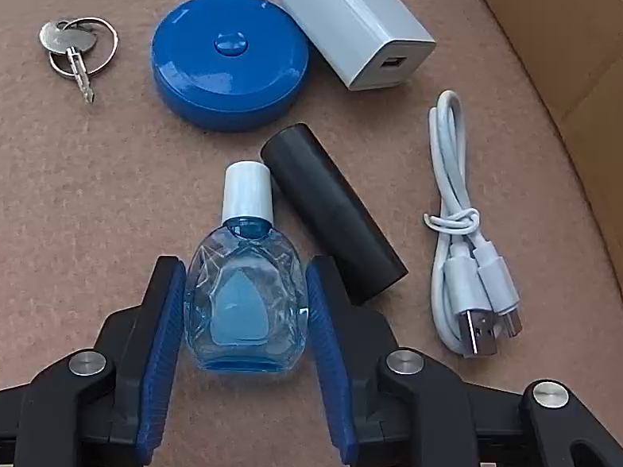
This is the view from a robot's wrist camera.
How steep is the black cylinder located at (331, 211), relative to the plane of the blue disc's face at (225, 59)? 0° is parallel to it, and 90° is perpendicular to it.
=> 4°.
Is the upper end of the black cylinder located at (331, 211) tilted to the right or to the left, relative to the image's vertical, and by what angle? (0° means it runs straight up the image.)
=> To the left by 35°.
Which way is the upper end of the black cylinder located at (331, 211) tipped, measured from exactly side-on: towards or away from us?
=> Away from us.
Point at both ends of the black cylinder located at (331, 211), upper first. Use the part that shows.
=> (277, 133) and (385, 289)
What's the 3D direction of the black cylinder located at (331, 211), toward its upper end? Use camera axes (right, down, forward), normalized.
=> [-0.54, -0.81, 0.22]
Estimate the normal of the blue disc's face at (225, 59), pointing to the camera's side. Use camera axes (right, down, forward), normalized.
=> [0.17, -0.28, -0.95]
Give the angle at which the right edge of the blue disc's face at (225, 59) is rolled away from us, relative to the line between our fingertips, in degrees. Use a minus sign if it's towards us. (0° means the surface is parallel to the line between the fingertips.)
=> 2
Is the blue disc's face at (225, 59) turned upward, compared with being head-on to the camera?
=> Yes.
